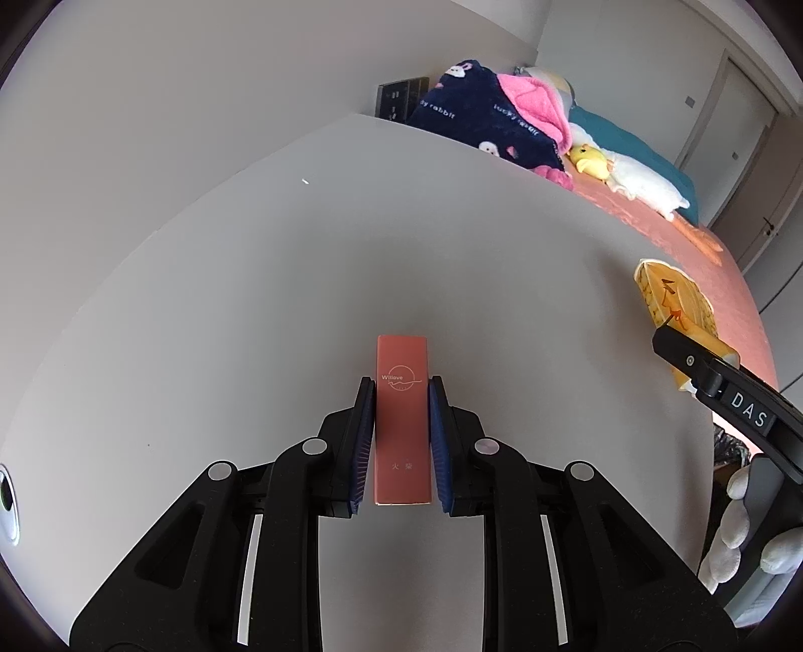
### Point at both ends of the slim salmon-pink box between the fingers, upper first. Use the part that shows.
(x=401, y=335) and (x=403, y=504)

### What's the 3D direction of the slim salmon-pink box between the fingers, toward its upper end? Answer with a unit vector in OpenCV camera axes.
(-0.01, -0.92, 0.40)

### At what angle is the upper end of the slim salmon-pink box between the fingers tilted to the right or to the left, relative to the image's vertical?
1° to the left

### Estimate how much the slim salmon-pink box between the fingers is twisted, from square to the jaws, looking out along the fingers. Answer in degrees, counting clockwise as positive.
-1

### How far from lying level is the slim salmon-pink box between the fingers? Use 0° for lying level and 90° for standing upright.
10°

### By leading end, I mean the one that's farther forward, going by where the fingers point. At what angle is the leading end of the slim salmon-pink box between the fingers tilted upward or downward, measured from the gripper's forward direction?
50° upward

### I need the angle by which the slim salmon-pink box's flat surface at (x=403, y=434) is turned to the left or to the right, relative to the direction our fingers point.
2° to the right

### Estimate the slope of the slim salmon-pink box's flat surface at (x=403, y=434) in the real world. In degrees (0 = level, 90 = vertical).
11°

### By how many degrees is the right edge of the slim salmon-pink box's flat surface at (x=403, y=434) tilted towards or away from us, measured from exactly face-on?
2° away from us

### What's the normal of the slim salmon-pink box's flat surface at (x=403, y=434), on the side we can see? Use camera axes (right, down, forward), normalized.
(0.03, -0.40, -0.92)

